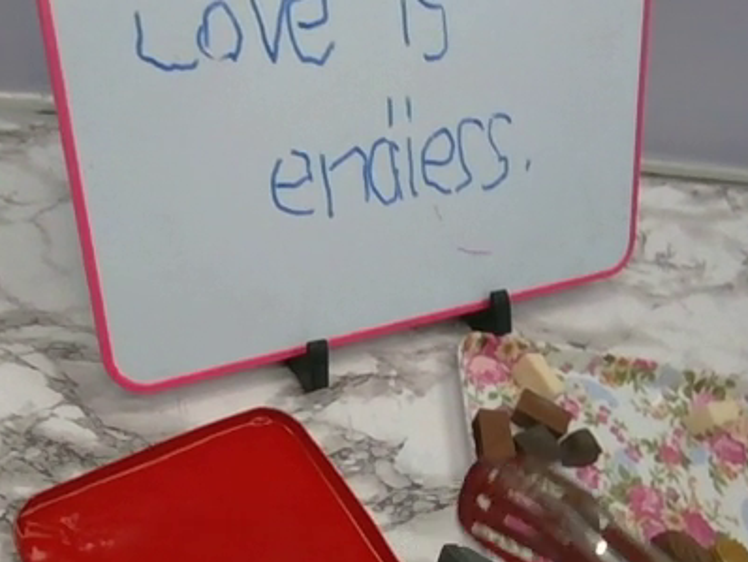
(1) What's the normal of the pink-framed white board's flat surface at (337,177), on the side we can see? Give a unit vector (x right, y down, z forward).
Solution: (0.57, 0.11, -0.82)
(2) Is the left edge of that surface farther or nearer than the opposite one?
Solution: Nearer.
